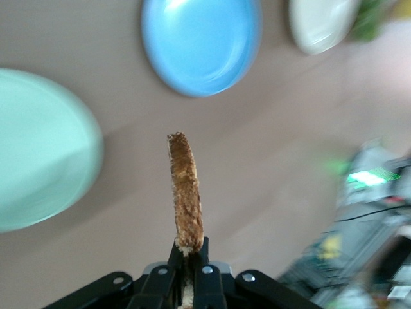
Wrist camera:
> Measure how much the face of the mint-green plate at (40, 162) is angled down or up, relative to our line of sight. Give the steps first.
Normal (right, down, forward): x=0.51, y=0.31, z=-0.80
Result: 19° down.
